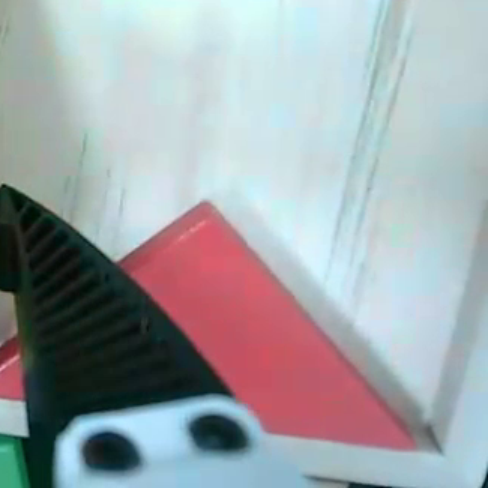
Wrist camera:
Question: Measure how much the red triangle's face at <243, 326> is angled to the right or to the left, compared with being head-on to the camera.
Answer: 10° to the right

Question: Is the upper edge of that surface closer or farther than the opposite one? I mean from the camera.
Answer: Closer

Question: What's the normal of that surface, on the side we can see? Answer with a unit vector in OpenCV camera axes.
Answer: x=0.16, y=0.41, z=-0.90

